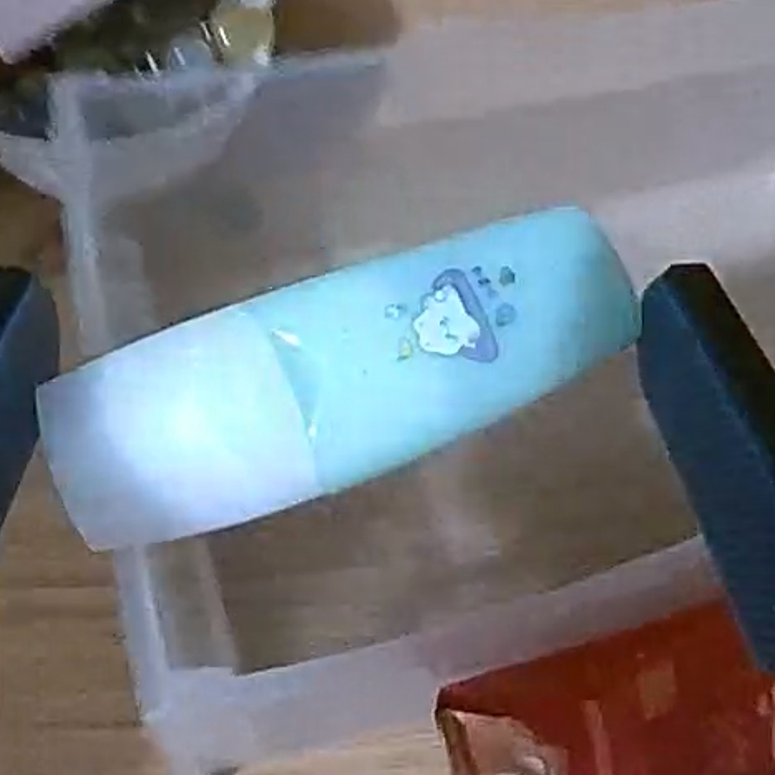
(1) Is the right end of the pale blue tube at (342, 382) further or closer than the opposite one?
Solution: further
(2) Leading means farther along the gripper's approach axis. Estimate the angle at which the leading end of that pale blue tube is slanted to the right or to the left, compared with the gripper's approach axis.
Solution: right by 69 deg
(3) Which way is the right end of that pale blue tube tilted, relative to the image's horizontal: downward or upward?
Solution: up
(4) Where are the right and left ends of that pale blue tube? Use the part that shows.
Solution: (625, 263) and (53, 480)
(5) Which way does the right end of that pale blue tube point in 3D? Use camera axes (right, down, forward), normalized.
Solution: [0.91, -0.37, 0.21]
